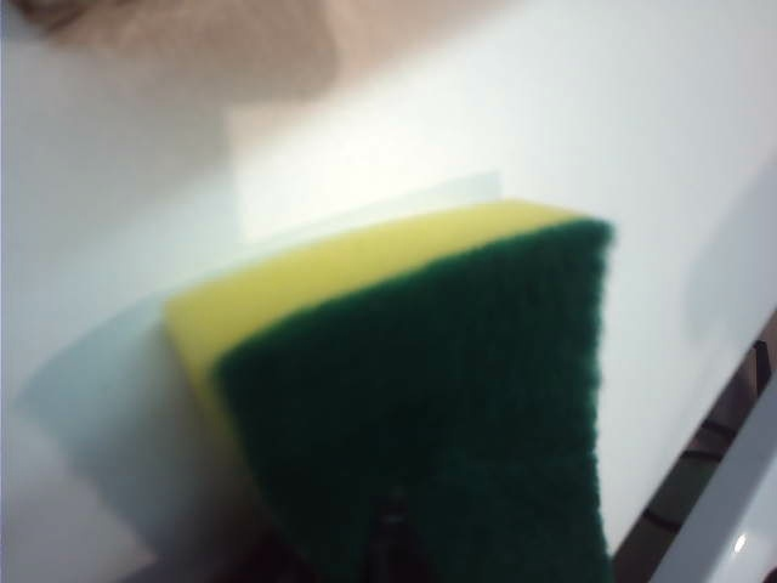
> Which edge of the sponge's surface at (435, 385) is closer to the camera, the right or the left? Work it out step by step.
Normal (right, down, forward): [0.56, 0.10, -0.82]
Result: left
